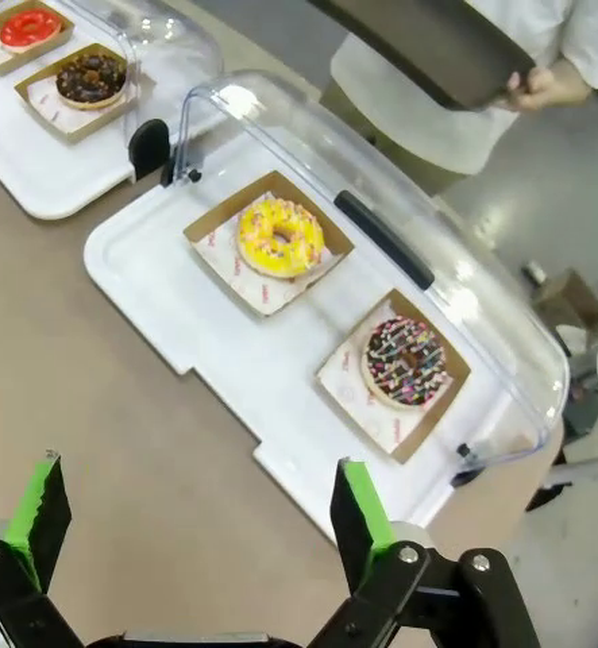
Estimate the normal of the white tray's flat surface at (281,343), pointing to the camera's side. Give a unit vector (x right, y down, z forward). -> (0.28, -0.35, -0.89)
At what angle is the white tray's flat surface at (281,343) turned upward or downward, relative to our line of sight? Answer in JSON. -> {"direction": "up", "degrees": 19}
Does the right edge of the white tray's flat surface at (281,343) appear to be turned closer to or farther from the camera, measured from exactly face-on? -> farther
